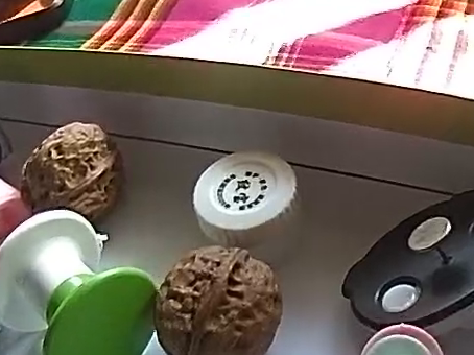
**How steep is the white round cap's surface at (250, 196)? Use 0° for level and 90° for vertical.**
3°.

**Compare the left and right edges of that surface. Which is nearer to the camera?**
The right edge.

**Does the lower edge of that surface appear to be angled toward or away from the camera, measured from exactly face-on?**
Toward the camera.

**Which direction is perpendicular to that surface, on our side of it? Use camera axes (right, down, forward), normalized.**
[-0.20, -0.66, -0.72]

